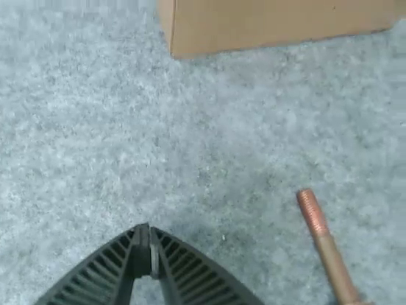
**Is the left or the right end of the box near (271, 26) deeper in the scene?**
Right

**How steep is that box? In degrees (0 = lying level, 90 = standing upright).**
3°

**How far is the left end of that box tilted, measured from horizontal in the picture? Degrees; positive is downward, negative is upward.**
4

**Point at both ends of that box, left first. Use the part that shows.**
(159, 34) and (403, 19)

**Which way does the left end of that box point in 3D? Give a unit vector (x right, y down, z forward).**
(-0.94, 0.14, -0.31)

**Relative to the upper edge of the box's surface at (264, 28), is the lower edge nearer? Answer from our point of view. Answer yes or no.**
No

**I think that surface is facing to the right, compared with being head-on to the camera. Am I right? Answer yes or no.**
Yes

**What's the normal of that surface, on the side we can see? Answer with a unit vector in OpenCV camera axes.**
(0.27, 0.85, -0.45)

